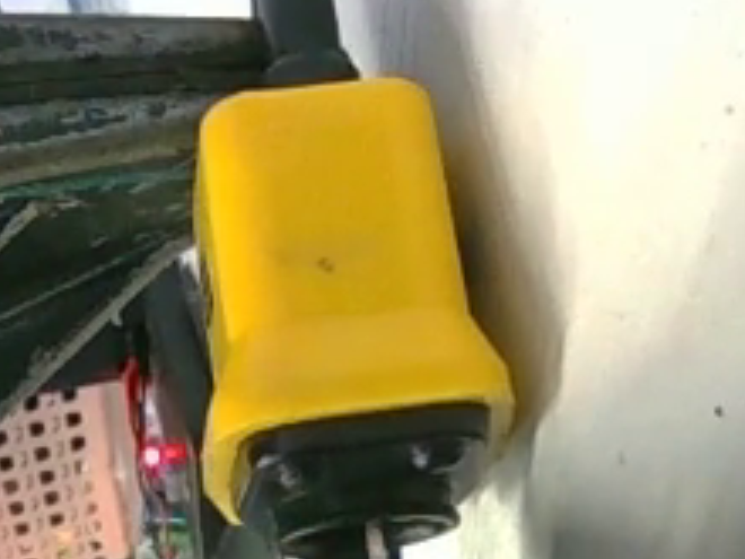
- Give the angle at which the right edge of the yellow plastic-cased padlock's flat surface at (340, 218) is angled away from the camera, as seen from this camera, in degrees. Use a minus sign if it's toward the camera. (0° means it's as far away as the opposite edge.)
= 1
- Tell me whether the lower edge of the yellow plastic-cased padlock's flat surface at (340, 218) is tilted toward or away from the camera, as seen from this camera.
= toward
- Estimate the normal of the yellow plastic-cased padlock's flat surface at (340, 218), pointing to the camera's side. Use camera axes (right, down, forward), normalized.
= x=0.04, y=-0.38, z=-0.92
